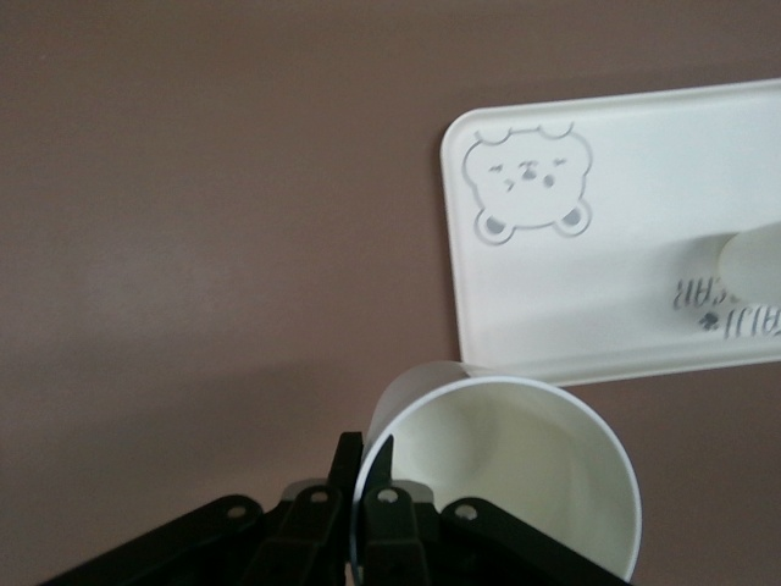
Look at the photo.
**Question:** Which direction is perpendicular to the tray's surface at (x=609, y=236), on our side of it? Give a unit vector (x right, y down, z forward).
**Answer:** x=0.03, y=0.03, z=-1.00

